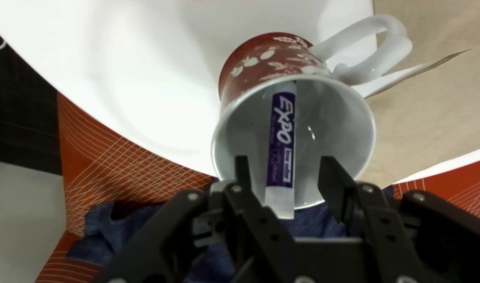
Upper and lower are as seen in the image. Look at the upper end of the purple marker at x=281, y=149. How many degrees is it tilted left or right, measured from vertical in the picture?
Right by 3°
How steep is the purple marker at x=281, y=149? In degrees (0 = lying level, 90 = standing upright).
48°
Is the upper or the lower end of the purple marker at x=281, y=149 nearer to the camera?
The lower end
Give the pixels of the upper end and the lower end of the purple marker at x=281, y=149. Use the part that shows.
x=285, y=81 and x=278, y=218
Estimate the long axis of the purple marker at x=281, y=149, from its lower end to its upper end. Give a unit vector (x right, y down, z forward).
[0.08, -0.96, 0.27]
